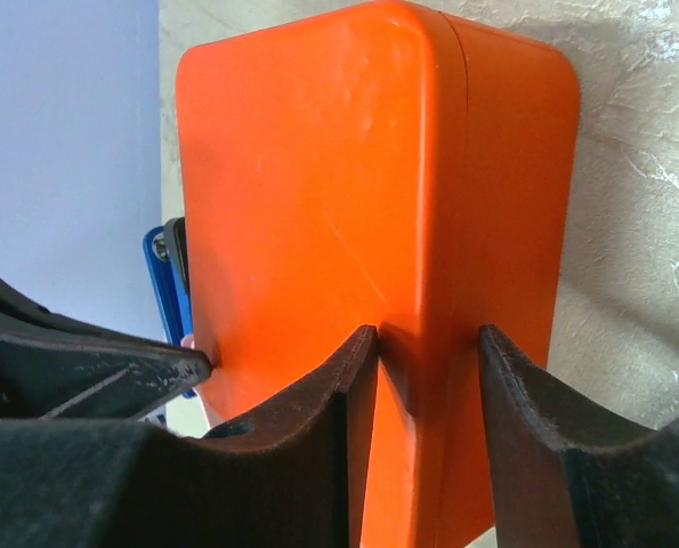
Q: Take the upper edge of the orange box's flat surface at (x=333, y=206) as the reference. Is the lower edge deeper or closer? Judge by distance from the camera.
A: Deeper.
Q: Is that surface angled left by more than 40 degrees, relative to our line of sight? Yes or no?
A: Yes.
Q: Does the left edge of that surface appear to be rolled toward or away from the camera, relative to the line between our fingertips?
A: Away.
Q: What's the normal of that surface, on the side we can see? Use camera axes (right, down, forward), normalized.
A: x=-0.83, y=0.16, z=-0.53
